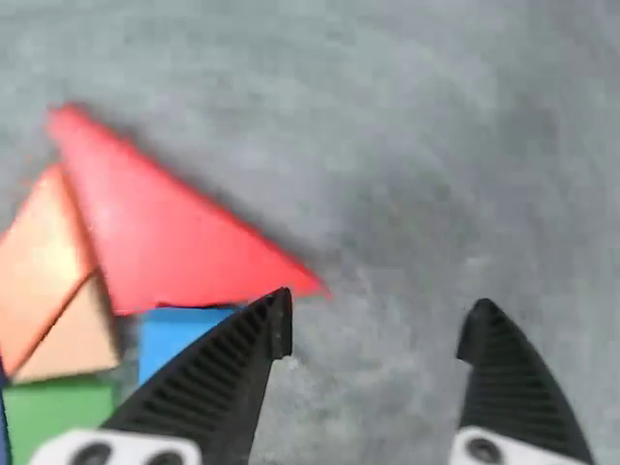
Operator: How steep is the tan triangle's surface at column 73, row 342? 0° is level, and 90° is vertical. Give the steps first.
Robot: Normal (right, down, forward): [0.15, 0.33, -0.93]
Up: [0.11, 0.26, -0.96]
Result: 5 deg
